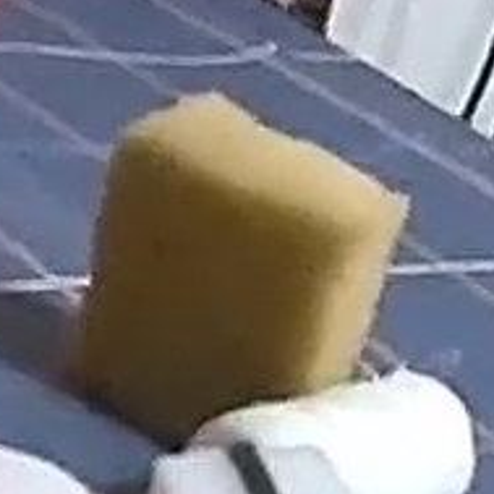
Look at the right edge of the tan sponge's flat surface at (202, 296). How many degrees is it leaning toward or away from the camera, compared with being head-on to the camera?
22° toward.

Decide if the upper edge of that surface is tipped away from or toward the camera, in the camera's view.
Toward.

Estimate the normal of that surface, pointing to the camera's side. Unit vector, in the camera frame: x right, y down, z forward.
[-0.33, 0.25, -0.91]

